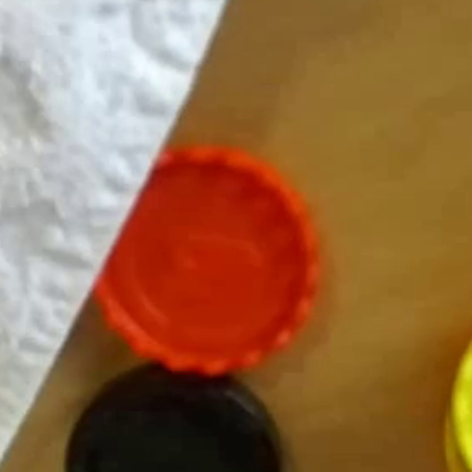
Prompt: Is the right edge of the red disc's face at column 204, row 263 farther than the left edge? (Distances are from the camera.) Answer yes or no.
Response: No

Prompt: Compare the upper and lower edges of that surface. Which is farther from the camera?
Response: Lower

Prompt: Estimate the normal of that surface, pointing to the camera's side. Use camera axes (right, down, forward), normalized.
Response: (-0.15, 0.22, -0.97)

